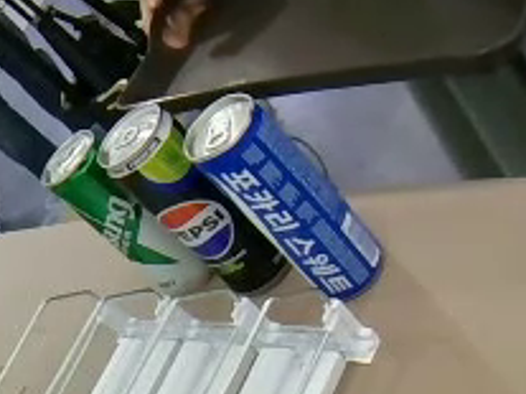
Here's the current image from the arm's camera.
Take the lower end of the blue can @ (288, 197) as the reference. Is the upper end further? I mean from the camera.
no
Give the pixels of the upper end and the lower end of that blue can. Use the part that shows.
(204, 110) and (367, 288)
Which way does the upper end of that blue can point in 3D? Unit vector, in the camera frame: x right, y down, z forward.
(-0.62, -0.65, -0.44)
